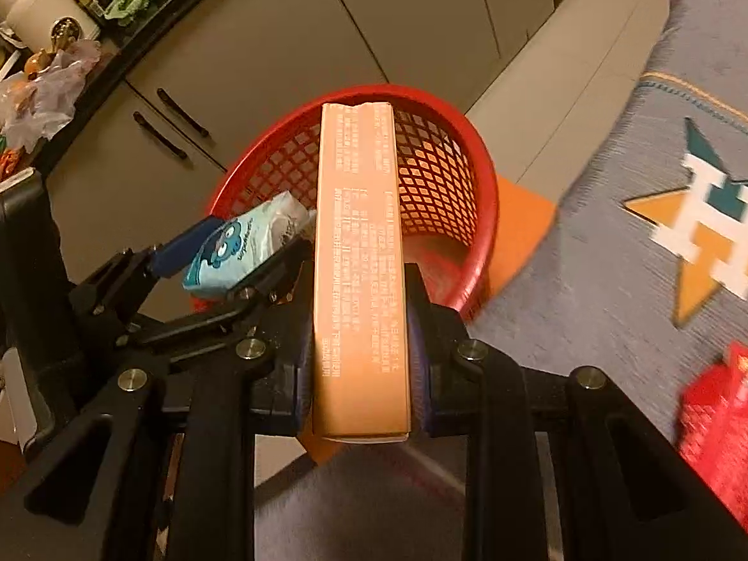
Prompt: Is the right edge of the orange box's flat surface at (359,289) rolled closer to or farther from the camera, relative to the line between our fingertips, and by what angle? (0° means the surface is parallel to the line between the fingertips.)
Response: 1° farther

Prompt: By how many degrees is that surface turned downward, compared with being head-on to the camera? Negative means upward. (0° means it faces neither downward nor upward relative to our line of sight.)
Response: -17

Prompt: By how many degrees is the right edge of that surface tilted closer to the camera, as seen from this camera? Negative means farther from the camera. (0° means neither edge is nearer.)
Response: -1

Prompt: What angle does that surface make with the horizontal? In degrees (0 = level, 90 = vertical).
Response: 25°

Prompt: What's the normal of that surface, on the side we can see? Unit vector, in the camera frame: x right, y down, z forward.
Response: x=0.05, y=-0.32, z=-0.95

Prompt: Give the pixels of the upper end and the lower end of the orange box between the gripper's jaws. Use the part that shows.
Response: (360,103) and (362,442)

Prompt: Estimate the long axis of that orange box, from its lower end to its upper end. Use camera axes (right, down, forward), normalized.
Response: x=-0.02, y=-0.95, z=0.32

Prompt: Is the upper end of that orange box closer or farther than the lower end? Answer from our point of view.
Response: farther

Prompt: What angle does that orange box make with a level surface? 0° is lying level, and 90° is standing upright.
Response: 1°

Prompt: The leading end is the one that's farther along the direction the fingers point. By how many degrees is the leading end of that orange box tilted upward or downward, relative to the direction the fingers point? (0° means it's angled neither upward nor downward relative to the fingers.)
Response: 41° up

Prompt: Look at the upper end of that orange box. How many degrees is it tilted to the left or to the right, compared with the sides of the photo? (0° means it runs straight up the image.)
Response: 0°

